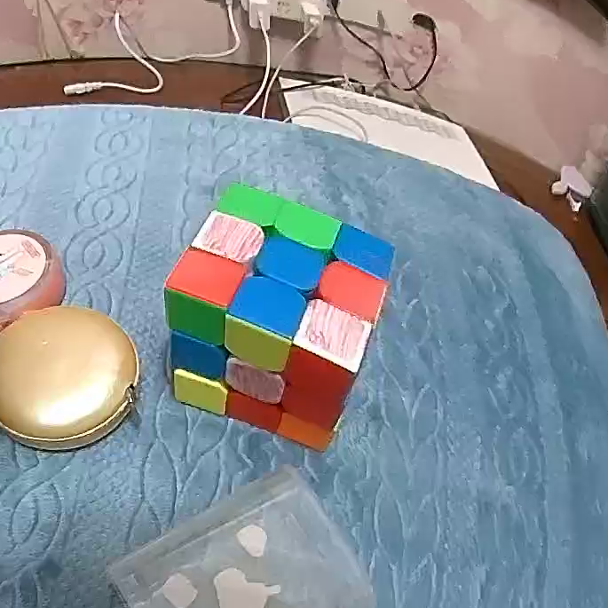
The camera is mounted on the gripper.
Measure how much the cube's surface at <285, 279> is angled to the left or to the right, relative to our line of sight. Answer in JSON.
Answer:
{"direction": "right", "degrees": 12}
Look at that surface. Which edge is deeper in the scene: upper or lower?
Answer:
Upper.
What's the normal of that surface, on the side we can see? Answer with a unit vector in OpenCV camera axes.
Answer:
[0.20, -0.62, -0.76]
